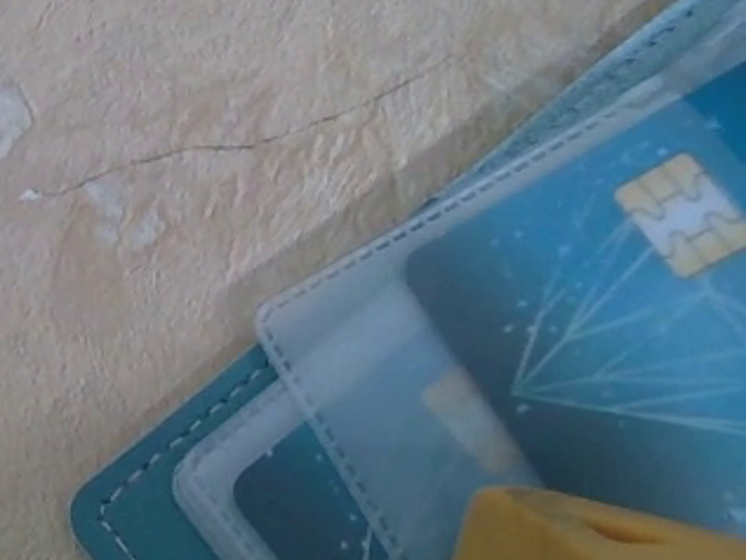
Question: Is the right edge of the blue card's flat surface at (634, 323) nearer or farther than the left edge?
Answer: farther

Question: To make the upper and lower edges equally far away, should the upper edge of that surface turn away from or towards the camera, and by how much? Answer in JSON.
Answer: {"turn": "towards", "degrees": 6}

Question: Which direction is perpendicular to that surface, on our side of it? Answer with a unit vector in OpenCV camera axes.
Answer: (0.18, -0.13, -0.97)

